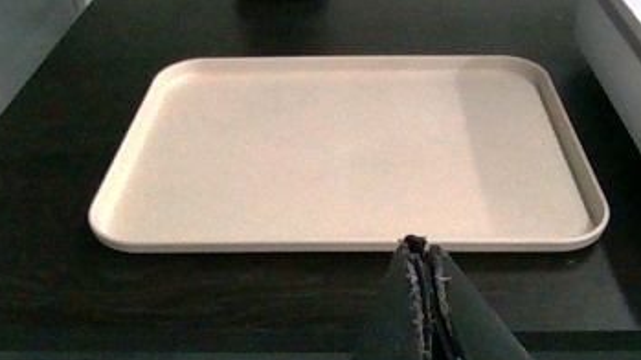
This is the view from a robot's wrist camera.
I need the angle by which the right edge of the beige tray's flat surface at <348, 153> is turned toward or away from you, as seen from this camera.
toward by 3 degrees

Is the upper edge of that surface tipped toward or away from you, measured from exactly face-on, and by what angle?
away by 56 degrees

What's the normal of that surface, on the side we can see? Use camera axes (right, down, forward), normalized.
x=-0.05, y=-0.80, z=-0.59

